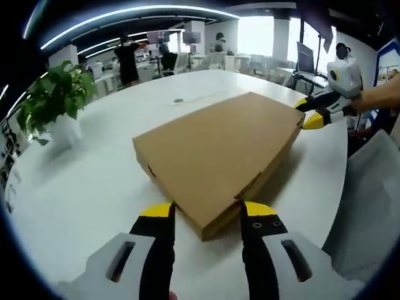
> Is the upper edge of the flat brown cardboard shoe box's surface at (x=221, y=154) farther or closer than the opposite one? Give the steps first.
Normal (right, down, forward): (-0.04, -0.73, -0.68)
Result: Farther.
